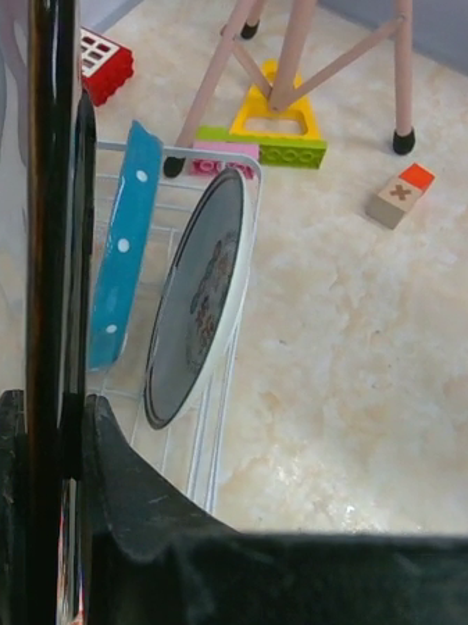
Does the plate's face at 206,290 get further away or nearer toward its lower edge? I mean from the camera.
nearer
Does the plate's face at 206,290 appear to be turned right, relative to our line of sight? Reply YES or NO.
NO
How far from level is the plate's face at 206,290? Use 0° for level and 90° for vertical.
70 degrees
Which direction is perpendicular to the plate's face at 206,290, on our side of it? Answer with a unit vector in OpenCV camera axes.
x=-0.88, y=-0.28, z=-0.38
